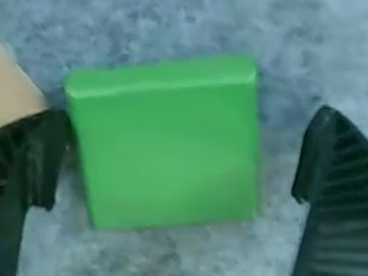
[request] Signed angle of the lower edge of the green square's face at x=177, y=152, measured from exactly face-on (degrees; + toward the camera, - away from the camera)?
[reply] -39
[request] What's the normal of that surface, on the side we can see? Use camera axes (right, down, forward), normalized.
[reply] (0.10, 0.61, -0.79)
